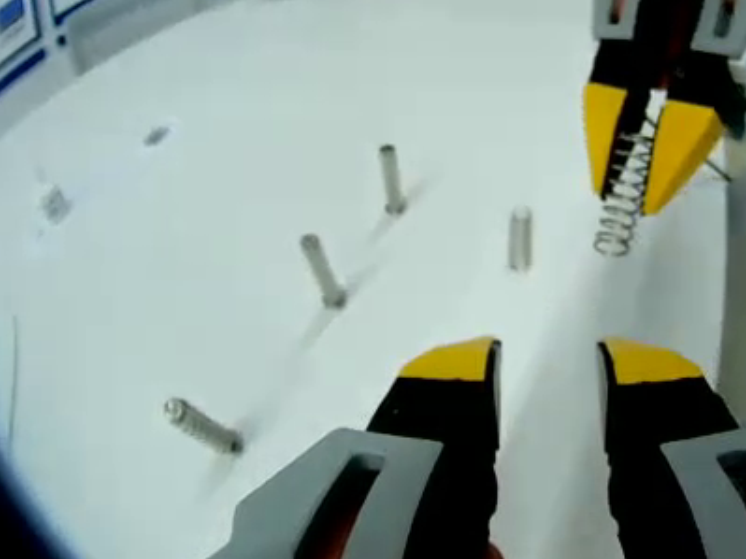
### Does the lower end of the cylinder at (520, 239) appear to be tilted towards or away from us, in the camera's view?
Towards

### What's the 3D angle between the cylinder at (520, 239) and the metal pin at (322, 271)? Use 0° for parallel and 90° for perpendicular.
76 degrees

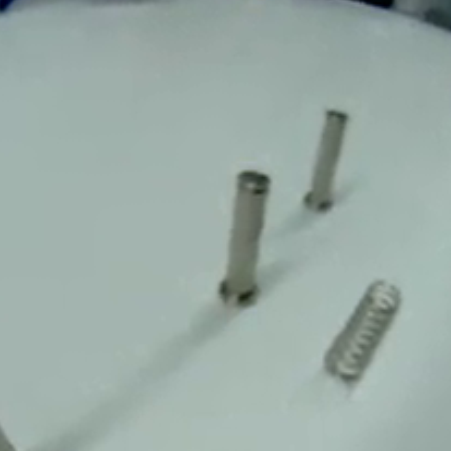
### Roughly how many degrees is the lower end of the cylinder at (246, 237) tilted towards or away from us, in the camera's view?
Away by 37 degrees

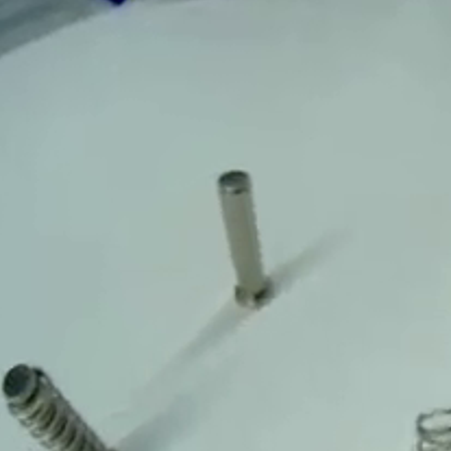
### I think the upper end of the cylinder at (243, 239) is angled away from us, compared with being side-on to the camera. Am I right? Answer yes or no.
No

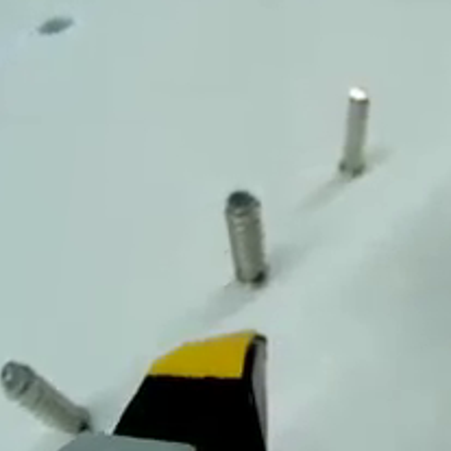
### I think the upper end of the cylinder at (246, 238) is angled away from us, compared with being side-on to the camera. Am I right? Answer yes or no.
No

